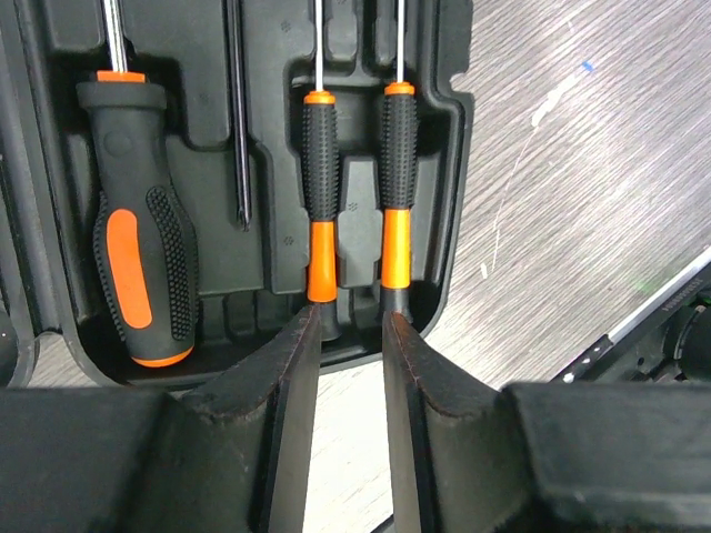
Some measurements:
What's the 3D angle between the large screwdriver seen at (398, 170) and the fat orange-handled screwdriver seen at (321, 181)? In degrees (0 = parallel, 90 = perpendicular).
1°

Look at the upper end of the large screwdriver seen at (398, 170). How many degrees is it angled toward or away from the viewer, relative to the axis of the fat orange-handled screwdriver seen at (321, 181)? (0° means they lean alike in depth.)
Away from the viewer by 1°

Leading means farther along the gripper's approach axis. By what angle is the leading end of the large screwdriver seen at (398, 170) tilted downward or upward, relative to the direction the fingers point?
Upward by 54°

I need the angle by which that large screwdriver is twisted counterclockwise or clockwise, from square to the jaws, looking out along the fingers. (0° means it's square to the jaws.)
0°

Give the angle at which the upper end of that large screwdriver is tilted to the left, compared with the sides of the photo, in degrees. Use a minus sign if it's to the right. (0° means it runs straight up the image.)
-2

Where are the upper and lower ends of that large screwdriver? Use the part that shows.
(403, 0) and (394, 318)

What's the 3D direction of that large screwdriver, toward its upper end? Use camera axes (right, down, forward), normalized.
x=0.01, y=-0.97, z=-0.25

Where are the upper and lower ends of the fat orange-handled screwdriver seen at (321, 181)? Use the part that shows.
(317, 0) and (324, 339)

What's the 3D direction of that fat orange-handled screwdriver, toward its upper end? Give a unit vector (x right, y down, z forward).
x=0.00, y=-0.96, z=-0.27

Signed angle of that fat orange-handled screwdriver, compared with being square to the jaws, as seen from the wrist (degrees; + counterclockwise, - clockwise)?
1

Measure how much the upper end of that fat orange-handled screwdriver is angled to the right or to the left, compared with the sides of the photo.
To the left by 1°

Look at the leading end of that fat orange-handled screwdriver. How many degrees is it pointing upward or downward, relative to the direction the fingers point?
Upward by 55°

